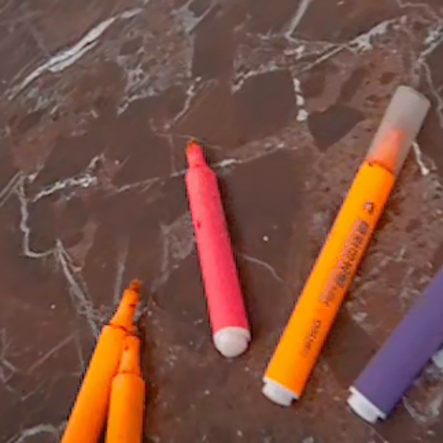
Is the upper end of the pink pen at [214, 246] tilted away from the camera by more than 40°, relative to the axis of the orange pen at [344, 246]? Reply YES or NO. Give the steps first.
Ends: upper [192, 140]; lower [236, 355]
Axis, lower to upper (right, down, forward): [-0.17, -0.72, 0.68]
Other ends: upper [415, 91]; lower [274, 402]
Other axis, lower to upper: [0.46, -0.86, 0.22]
Result: NO
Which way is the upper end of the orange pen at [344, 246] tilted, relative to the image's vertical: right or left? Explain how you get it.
Ends: upper [415, 91]; lower [274, 402]
Result: Right.
